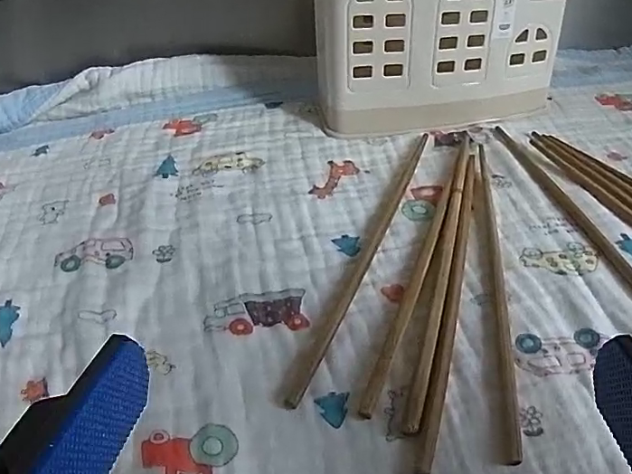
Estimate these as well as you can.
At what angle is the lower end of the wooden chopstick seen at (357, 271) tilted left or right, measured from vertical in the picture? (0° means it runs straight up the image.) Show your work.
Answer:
Ends: lower (288, 407); upper (426, 133)
Result: Left by 27°
